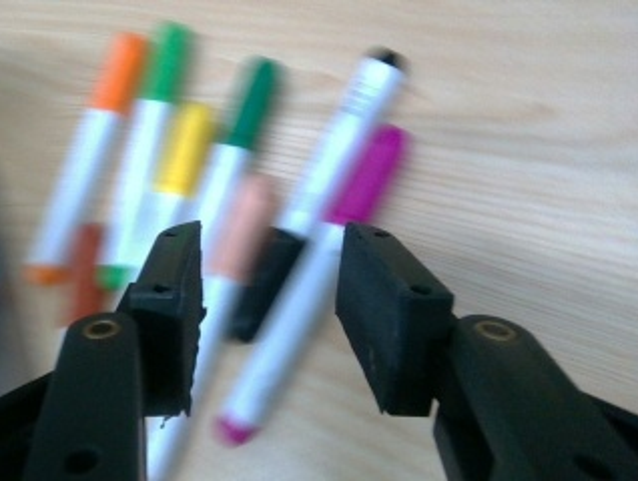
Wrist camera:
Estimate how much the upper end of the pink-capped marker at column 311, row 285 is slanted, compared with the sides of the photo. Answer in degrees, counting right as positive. 27
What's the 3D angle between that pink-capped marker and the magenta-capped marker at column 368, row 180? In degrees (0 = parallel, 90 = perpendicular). 3 degrees.
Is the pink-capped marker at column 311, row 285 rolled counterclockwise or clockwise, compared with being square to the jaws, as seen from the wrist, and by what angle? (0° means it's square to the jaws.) 30 degrees clockwise.
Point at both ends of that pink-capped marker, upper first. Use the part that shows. column 393, row 126 and column 228, row 444
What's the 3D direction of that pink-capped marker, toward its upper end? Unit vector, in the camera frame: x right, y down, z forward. (0.45, -0.88, 0.17)
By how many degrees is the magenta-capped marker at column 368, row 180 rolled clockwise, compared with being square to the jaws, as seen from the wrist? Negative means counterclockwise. 32
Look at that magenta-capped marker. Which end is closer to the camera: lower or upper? Lower.
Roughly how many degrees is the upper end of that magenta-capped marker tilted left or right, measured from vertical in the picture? 28 degrees right.
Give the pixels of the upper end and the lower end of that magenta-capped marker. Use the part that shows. column 396, row 127 and column 341, row 229
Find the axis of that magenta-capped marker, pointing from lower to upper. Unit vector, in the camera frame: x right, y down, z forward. (0.46, -0.86, 0.21)
